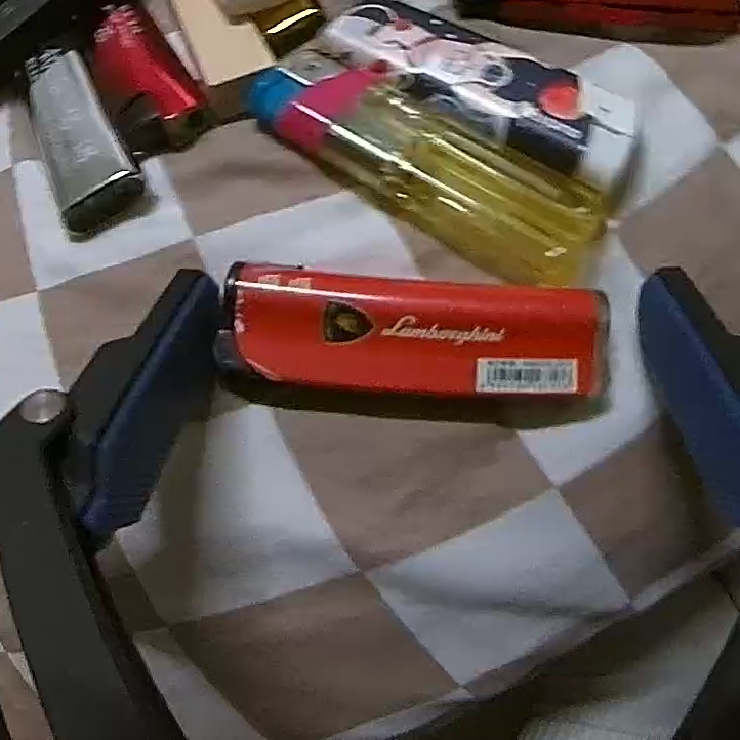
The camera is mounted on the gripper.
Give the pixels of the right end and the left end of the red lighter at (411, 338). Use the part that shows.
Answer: (604, 346) and (219, 316)
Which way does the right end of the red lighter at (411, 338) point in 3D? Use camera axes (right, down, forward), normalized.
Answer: [0.99, 0.09, -0.06]
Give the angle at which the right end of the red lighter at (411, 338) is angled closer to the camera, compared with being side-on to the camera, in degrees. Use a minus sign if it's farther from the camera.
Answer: 0
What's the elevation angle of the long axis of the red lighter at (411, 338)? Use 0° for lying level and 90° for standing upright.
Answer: 0°
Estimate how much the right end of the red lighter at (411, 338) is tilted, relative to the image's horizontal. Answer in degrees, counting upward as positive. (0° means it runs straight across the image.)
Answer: -4
